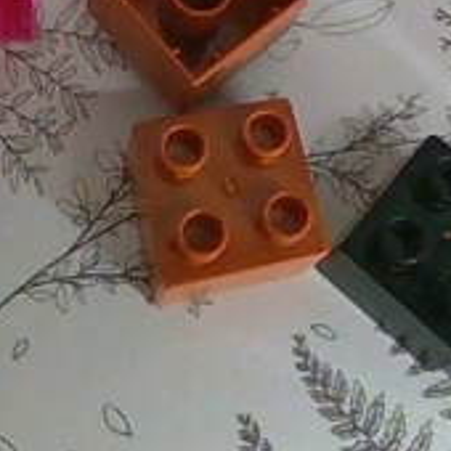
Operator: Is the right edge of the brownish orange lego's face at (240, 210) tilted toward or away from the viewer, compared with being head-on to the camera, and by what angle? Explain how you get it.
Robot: Normal (right, down, forward): x=0.08, y=-0.27, z=-0.96
Result: 5° away
